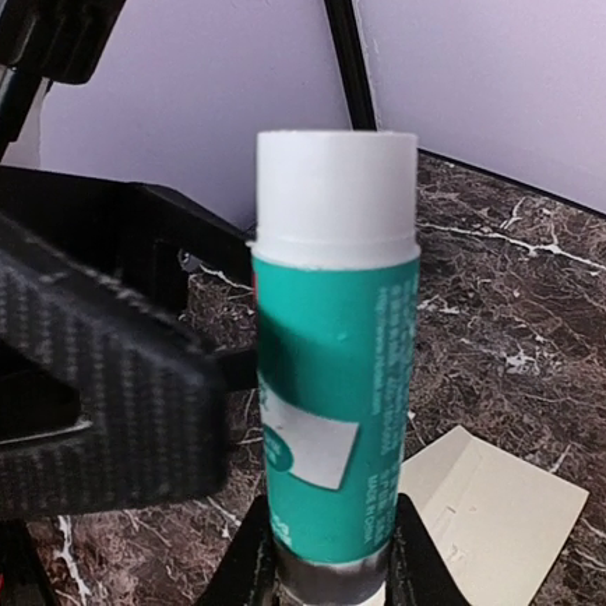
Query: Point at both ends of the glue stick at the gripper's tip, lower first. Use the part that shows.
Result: column 336, row 605 and column 331, row 131
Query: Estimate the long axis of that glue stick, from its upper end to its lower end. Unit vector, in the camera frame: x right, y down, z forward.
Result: (0.03, 0.95, 0.31)
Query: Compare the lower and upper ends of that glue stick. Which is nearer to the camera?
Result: upper
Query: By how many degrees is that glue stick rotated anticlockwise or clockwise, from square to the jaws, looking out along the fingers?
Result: 0°
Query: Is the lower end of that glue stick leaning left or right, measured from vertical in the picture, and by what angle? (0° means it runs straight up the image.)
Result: right by 1°
